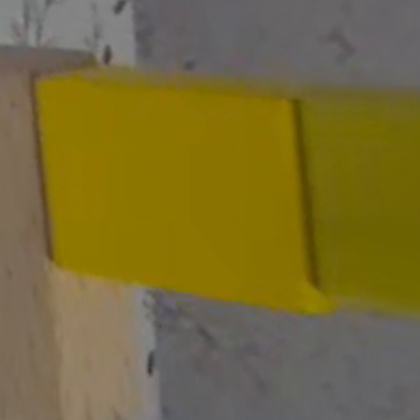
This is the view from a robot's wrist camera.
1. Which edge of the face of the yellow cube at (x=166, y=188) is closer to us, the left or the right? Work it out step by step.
Normal (right, down, forward): x=-0.25, y=0.10, z=-0.96
Result: Right
